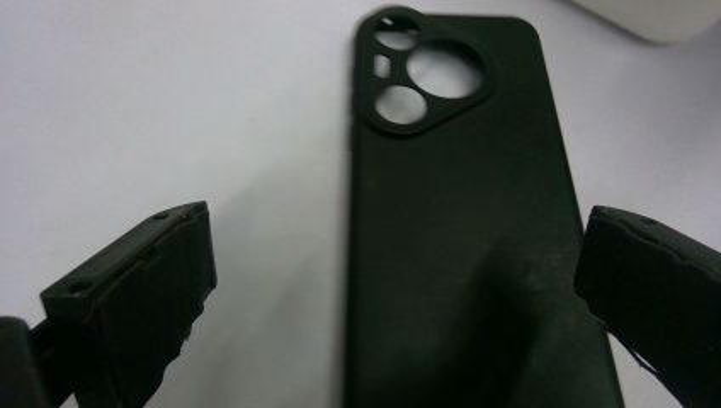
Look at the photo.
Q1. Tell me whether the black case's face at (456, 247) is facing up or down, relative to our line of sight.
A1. Up

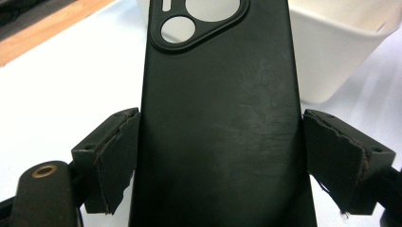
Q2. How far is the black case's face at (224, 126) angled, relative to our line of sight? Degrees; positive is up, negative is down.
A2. 9

